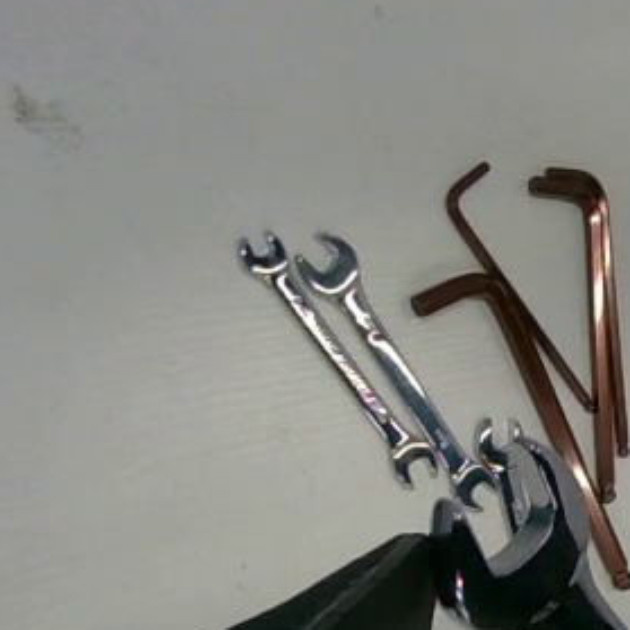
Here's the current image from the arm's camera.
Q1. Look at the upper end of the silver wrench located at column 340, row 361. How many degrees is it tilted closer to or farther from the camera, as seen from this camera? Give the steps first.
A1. Ends: upper column 248, row 235; lower column 426, row 477
Axis, lower to upper (right, down, forward): x=-0.56, y=-0.82, z=-0.10
Result: 9° closer

